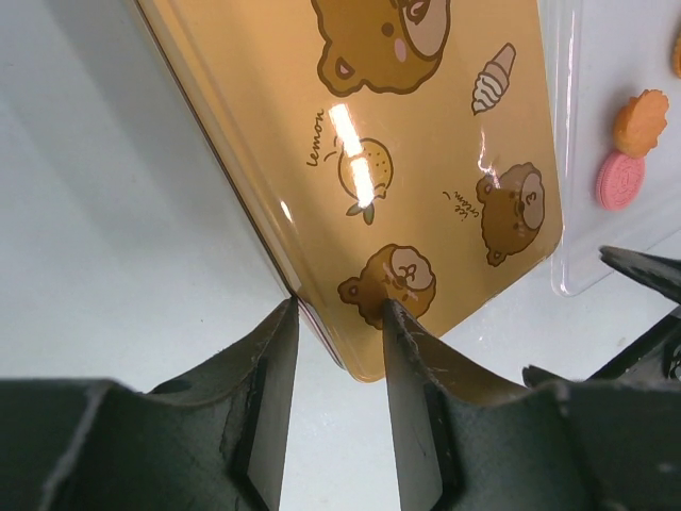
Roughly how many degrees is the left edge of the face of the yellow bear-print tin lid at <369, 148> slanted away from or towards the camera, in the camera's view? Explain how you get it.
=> Normal (right, down, forward): [0.43, 0.32, -0.84]
Result: 29 deg towards.
